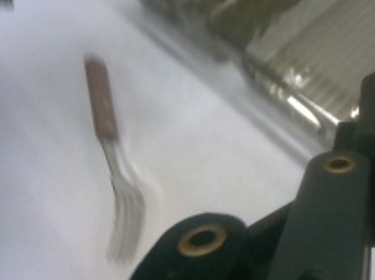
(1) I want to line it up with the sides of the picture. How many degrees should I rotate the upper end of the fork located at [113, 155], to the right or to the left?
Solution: turn it 13° right
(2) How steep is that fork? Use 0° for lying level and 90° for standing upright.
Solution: 0°
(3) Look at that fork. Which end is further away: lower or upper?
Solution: upper
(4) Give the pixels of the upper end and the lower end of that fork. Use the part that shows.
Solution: [90, 56] and [137, 255]
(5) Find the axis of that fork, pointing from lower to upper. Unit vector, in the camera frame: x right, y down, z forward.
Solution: x=-0.28, y=-0.75, z=0.61
